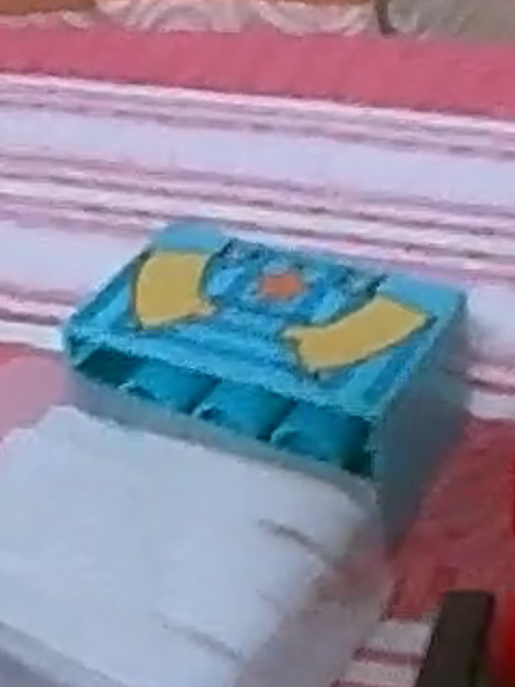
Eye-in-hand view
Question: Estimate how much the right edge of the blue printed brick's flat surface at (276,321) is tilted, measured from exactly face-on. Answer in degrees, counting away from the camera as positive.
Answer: -8

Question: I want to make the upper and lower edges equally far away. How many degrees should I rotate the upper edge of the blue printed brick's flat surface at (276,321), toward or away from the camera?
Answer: Turn it toward the camera by 54 degrees

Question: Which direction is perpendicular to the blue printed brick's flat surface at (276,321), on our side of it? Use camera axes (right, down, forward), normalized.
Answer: [-0.09, -0.79, -0.60]

